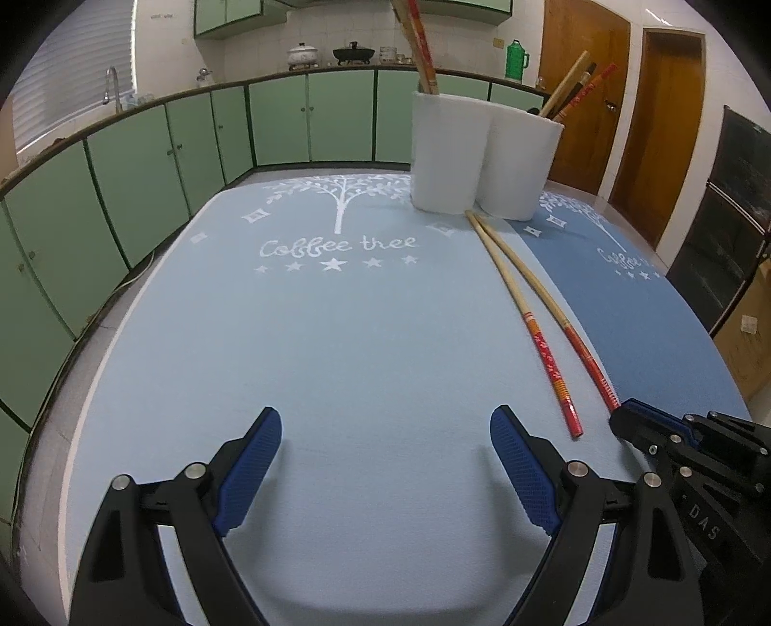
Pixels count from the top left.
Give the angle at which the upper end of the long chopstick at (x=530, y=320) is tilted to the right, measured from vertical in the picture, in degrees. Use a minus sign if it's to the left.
-26
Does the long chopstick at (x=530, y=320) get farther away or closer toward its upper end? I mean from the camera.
Farther away.
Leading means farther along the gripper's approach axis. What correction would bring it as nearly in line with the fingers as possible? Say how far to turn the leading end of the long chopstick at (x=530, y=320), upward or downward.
Turn it 33 degrees downward.
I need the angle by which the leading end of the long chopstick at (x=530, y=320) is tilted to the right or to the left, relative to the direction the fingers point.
4 degrees to the left.
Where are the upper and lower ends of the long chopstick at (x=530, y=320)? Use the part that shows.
(x=467, y=210) and (x=577, y=437)
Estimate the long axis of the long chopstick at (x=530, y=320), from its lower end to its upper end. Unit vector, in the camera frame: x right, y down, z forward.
[-0.06, -0.71, 0.70]
